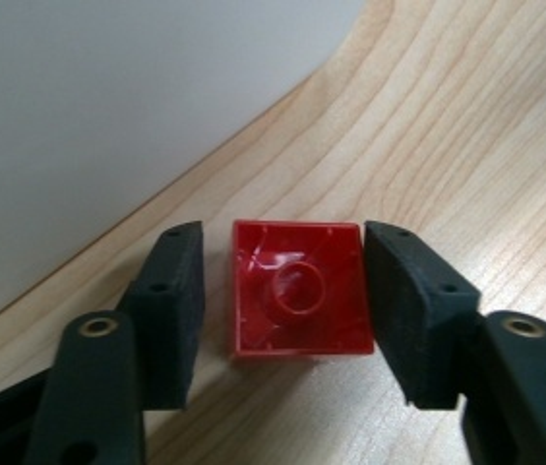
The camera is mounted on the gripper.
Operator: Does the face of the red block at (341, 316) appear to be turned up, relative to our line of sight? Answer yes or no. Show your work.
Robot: Normal (right, down, forward): (0.23, -0.35, -0.91)
Result: yes
